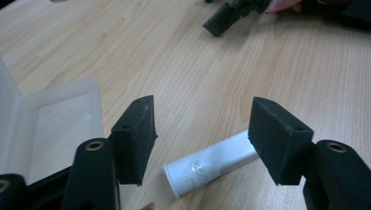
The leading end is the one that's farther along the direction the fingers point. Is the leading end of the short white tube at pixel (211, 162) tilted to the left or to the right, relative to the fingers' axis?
right
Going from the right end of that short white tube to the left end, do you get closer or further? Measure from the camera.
closer
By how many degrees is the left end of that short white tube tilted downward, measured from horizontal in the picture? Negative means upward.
26
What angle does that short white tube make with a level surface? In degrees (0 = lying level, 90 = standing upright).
7°
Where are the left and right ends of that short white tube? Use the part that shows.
(169, 183) and (254, 141)
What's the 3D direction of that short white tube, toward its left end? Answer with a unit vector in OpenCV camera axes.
(-0.90, 0.35, -0.27)
